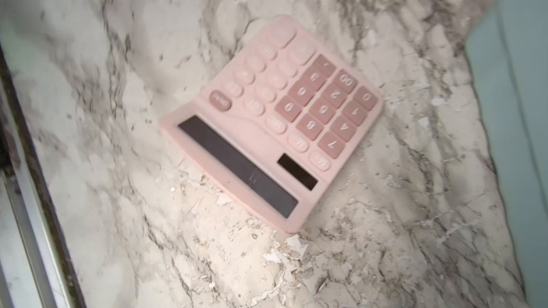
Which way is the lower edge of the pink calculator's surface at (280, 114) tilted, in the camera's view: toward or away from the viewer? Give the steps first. Normal (right, down, forward): [0.08, -0.41, -0.91]
Result: Toward
